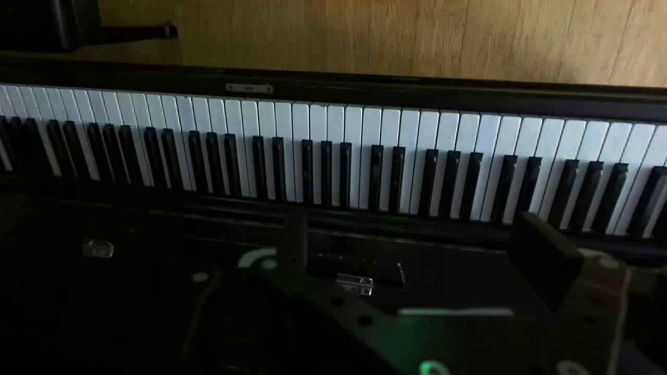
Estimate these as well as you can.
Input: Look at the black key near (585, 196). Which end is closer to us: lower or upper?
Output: Upper.
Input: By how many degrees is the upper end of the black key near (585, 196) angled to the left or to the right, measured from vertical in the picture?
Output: Right by 20°.
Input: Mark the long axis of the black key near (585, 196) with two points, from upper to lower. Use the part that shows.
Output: (598, 161) and (573, 230)
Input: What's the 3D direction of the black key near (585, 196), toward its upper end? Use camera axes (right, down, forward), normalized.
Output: x=-0.02, y=-0.87, z=-0.49
